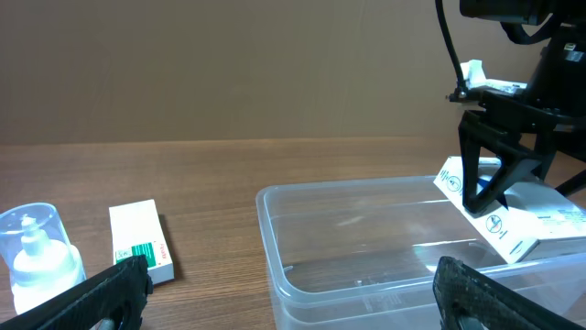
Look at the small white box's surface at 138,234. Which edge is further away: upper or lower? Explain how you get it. Normal (right, down, forward): x=0.04, y=-0.88, z=-0.48
Result: the upper edge
